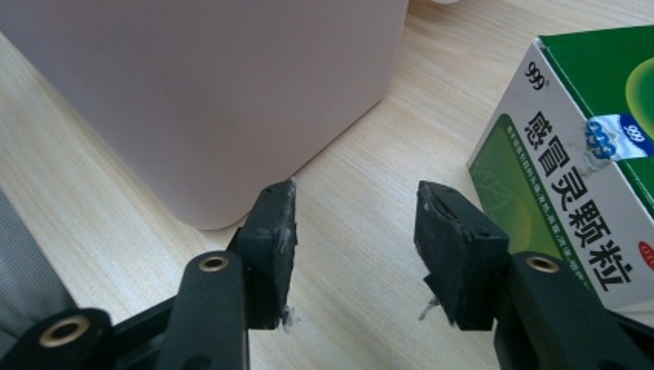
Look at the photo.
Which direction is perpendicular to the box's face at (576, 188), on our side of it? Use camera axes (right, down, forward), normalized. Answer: [-0.99, 0.10, -0.02]
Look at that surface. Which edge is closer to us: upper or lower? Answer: The upper edge
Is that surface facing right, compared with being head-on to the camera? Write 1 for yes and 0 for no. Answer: 0
